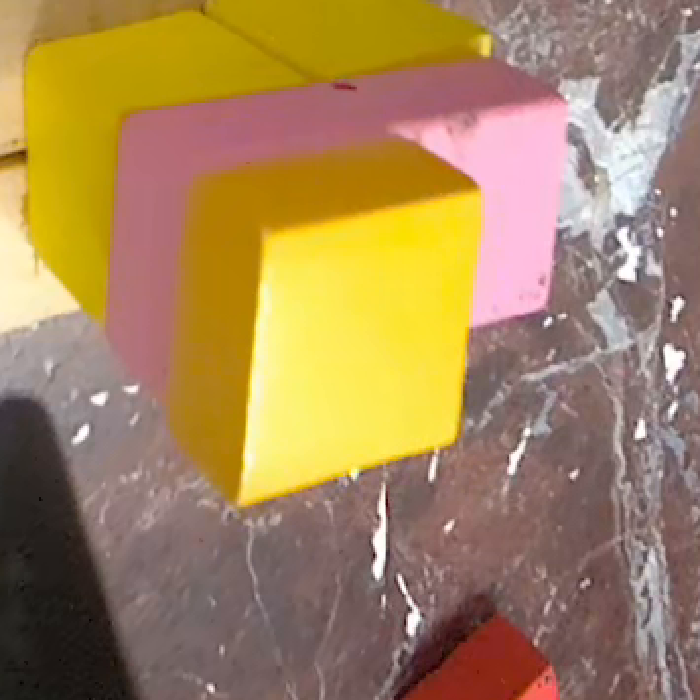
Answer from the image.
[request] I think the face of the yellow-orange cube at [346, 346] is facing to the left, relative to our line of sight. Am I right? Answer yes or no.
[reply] No.
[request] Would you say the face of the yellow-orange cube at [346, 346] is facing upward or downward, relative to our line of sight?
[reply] Downward.
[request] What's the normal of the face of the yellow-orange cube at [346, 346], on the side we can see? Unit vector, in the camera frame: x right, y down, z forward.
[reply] x=0.62, y=0.44, z=-0.65
